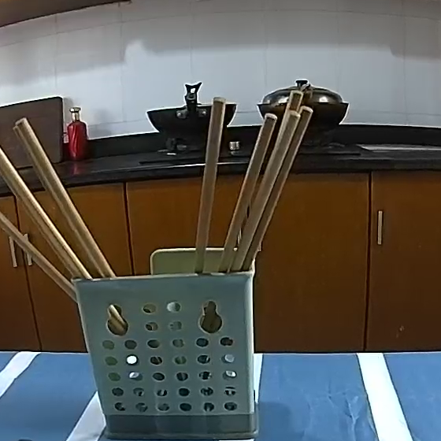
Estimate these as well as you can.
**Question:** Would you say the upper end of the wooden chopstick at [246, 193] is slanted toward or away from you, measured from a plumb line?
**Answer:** toward

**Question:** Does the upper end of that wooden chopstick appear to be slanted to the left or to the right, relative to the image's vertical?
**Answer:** right

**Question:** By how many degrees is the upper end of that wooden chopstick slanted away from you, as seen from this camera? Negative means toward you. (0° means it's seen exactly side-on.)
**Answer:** -31

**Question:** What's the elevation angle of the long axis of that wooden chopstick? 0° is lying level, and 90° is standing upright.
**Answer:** 62°

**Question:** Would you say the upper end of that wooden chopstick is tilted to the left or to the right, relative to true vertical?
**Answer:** right

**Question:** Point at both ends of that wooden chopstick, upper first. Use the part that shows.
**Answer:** [272, 113] and [221, 273]

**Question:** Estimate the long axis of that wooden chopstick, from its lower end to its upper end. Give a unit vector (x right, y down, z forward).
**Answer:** x=0.23, y=-0.80, z=-0.56

